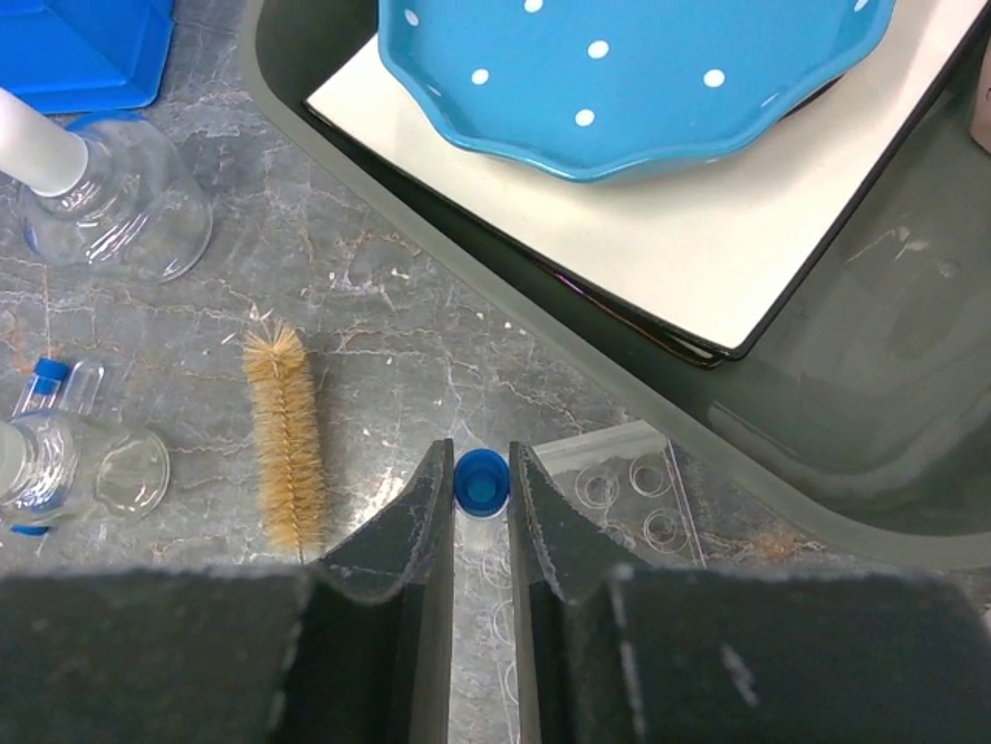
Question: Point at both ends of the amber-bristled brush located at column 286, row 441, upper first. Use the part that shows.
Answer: column 277, row 323 and column 297, row 562

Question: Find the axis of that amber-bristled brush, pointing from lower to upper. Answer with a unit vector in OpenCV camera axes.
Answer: [-0.14, -0.97, 0.18]

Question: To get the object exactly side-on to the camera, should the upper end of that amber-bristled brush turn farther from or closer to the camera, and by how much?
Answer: turn it 6 degrees closer to the camera

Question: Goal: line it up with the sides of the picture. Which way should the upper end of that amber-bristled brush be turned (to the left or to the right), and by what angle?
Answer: turn it 5 degrees right

